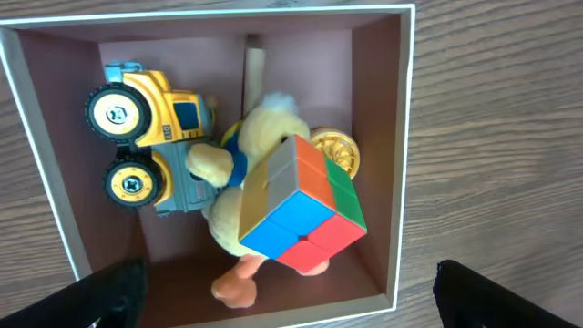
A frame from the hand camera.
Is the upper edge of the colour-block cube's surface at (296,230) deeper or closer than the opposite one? Closer
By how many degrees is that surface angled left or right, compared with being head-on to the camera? Right by 4 degrees
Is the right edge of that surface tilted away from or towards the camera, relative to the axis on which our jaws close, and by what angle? Away by 2 degrees
